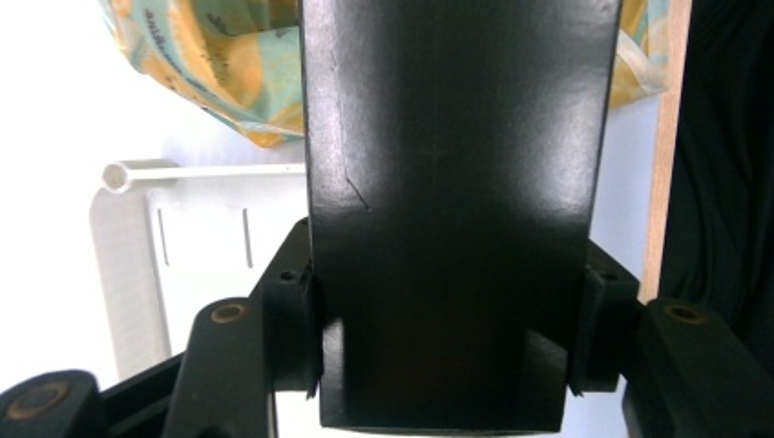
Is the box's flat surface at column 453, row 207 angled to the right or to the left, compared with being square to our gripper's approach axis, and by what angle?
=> To the left by 3 degrees.
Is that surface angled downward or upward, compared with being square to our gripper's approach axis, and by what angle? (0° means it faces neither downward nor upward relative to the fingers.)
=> Upward by 6 degrees.
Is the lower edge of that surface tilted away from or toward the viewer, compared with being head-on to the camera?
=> Away from the viewer.
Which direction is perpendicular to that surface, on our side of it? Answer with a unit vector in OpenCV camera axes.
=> x=-0.05, y=0.21, z=-0.98
